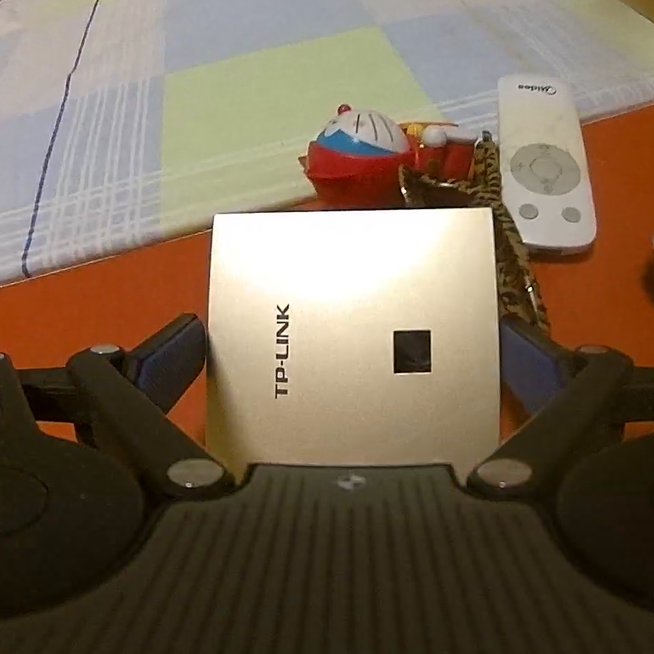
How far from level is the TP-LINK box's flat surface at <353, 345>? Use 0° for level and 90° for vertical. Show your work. Normal (right, down, forward): [-0.12, -0.12, -0.99]
Up: [-0.10, -0.49, -0.86]
Result: 23 degrees
